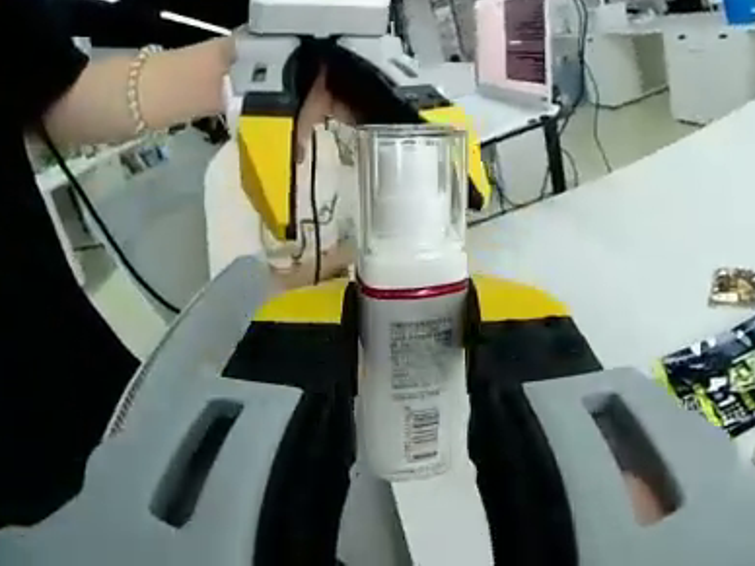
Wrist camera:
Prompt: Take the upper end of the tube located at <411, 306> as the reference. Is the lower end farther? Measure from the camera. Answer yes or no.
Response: yes

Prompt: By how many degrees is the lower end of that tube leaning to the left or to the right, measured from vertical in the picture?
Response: 0°

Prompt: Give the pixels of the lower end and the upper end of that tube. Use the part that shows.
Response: <412, 480> and <411, 127>

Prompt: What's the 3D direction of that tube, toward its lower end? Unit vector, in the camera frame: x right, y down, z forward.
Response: x=0.01, y=0.93, z=0.38

